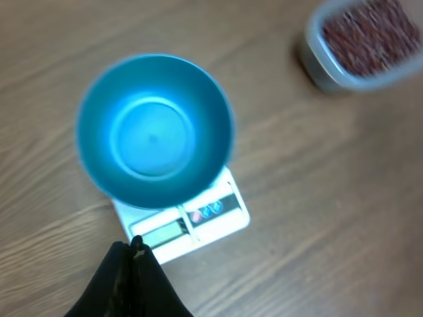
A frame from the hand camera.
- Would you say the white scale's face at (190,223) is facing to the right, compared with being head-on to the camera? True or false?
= true
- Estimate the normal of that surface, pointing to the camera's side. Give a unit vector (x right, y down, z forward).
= [0.26, 0.00, -0.96]
